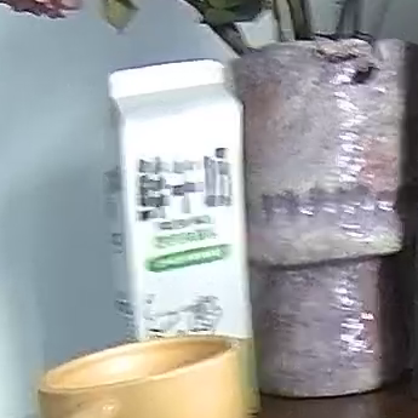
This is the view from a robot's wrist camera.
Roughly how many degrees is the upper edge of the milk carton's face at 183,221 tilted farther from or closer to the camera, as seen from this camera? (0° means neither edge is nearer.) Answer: 1° farther
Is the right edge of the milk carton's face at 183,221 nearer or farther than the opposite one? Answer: farther
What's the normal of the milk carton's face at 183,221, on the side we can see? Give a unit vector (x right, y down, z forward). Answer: (0.27, -0.03, -0.96)
